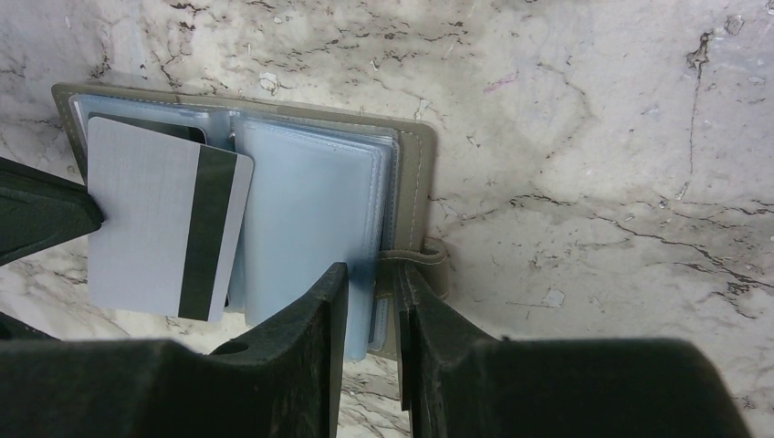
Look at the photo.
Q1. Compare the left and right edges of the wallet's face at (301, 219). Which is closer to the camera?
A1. right

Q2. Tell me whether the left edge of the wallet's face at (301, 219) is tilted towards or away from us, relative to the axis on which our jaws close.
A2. away

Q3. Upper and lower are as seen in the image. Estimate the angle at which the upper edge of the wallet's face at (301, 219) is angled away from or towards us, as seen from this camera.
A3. towards by 24 degrees

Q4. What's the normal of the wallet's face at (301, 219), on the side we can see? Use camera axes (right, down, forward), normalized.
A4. x=-0.33, y=0.35, z=-0.88

